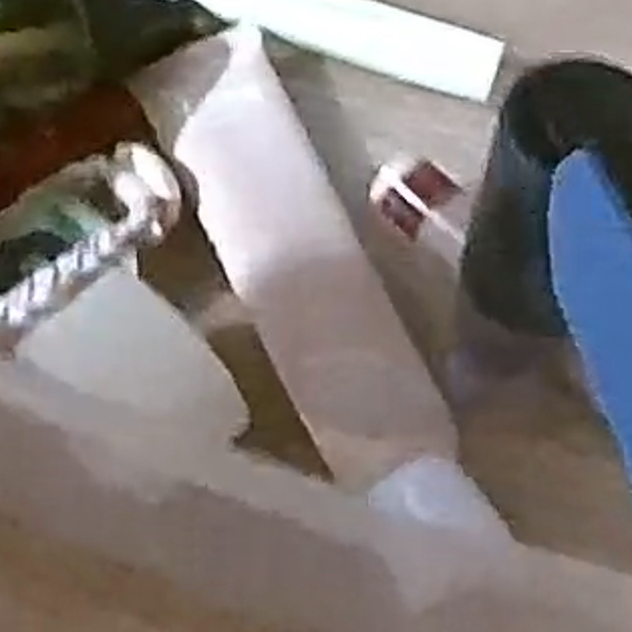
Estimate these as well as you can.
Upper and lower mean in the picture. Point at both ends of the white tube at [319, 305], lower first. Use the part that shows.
[449, 560] and [190, 46]
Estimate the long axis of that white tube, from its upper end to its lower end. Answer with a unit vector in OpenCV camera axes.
x=0.39, y=0.80, z=-0.45
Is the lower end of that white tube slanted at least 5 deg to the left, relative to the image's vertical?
no
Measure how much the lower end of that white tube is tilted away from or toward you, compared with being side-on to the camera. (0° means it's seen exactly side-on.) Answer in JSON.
{"direction": "toward", "degrees": 29}
